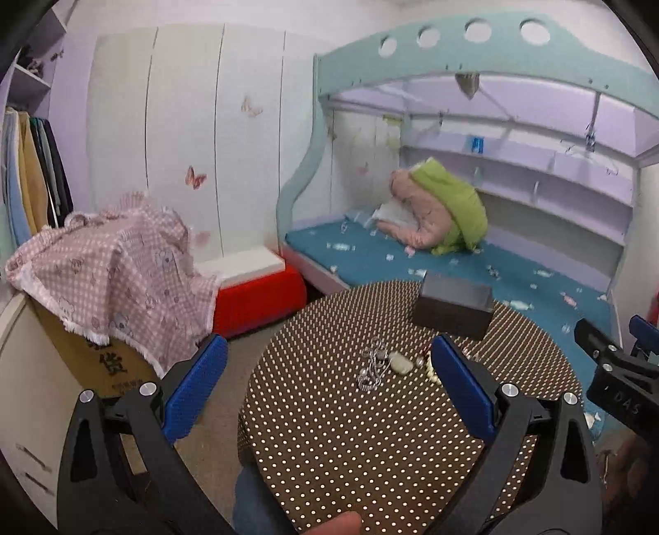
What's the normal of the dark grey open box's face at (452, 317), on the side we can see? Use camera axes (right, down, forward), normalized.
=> (-0.47, 0.39, -0.79)
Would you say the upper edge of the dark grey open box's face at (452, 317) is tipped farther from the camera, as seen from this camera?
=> no
